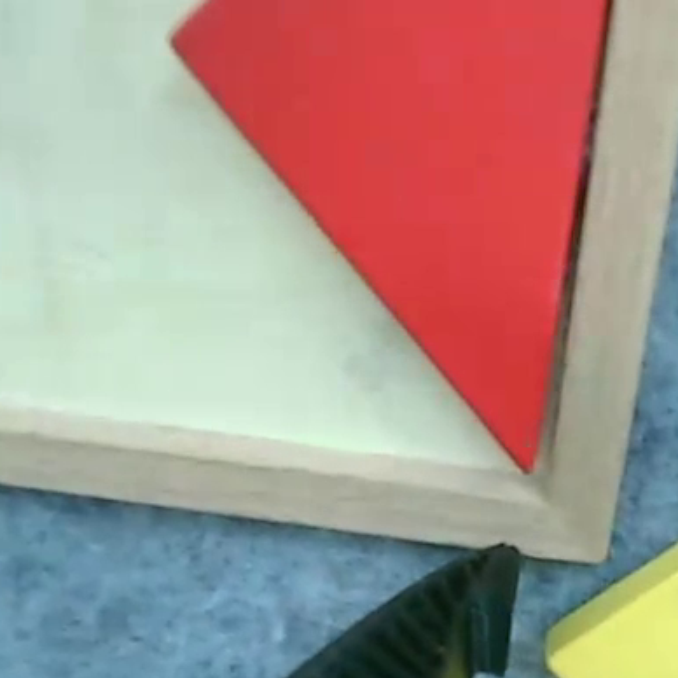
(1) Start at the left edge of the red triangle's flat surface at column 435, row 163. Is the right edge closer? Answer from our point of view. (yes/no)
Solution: Yes.
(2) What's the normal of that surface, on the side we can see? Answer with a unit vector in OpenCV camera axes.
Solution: (-0.34, 0.25, -0.91)
